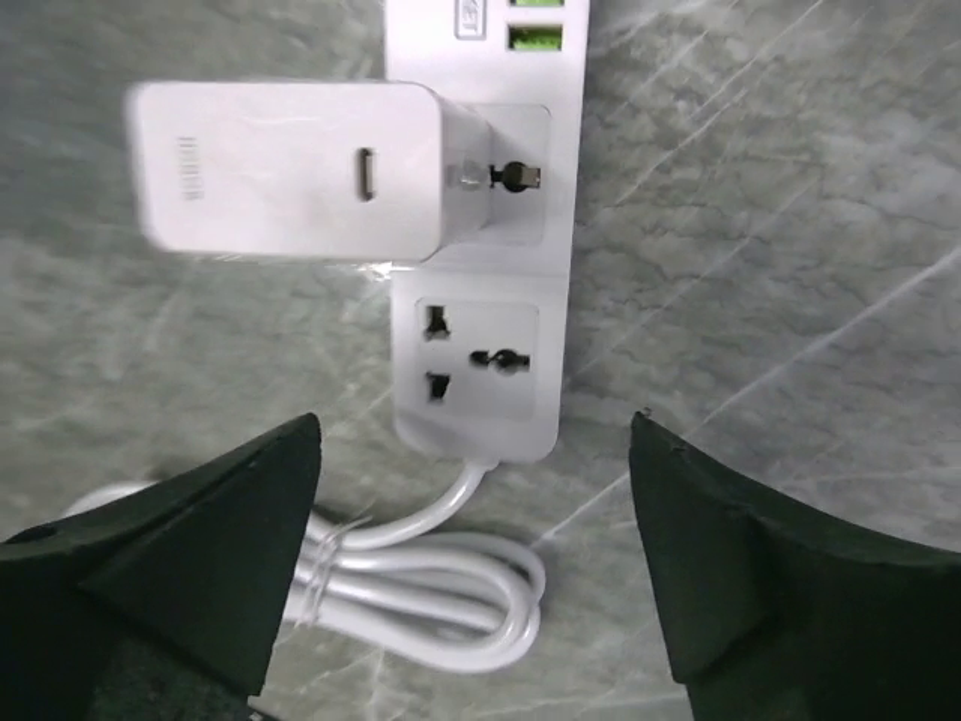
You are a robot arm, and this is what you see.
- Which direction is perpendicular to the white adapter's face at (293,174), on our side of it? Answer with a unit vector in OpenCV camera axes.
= [-0.15, 0.29, -0.94]
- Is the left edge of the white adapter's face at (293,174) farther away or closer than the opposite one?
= Farther away
